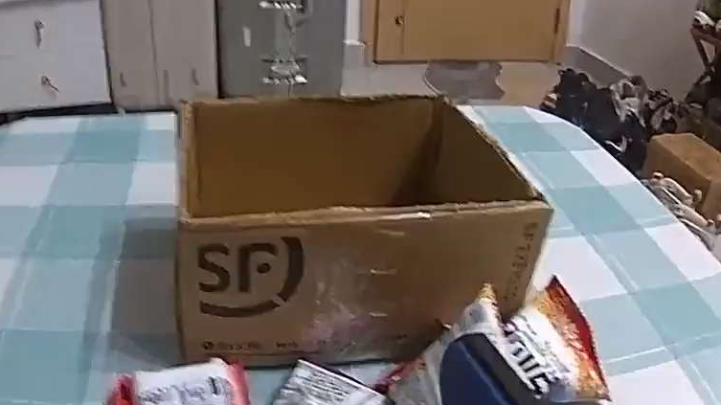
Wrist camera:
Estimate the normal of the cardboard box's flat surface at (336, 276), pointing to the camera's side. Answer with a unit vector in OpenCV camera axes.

(0.18, 0.49, -0.85)

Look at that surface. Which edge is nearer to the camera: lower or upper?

the upper edge

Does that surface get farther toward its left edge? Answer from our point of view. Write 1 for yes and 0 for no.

0

